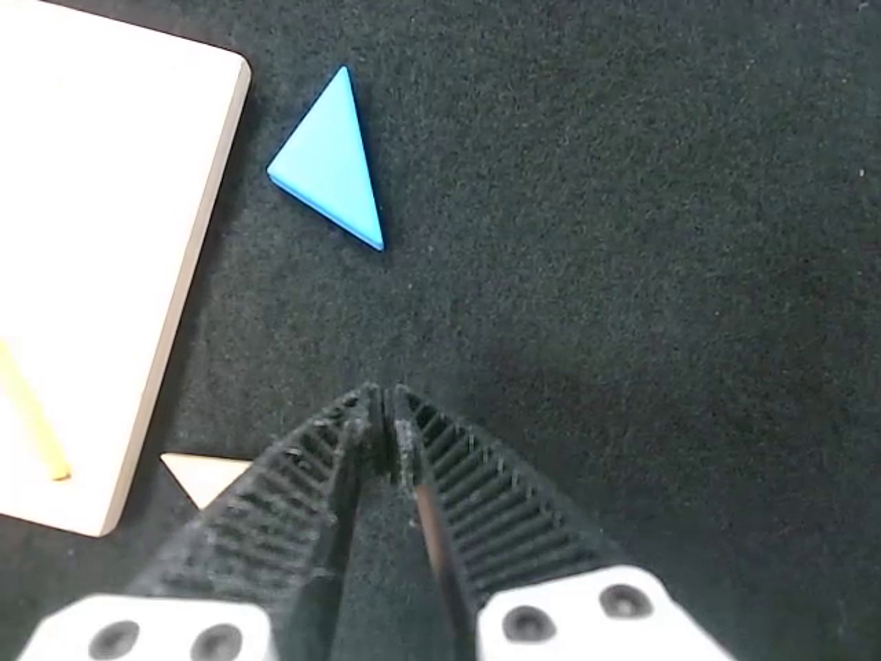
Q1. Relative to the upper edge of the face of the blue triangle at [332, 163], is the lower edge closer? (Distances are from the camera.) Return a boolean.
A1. True

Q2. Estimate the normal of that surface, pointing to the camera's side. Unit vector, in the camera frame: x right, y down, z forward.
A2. x=0.07, y=-0.08, z=-0.99

